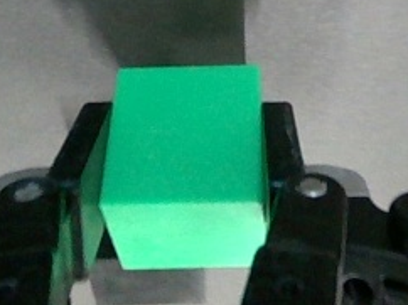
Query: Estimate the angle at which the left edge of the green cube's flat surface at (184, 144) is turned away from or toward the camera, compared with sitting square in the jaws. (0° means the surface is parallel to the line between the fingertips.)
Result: 0°.
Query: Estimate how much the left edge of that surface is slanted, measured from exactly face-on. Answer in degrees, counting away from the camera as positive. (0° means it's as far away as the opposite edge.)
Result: 5
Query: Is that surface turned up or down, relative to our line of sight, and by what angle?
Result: Up by 30°.
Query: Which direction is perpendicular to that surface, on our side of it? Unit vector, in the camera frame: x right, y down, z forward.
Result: [-0.05, -0.49, -0.87]
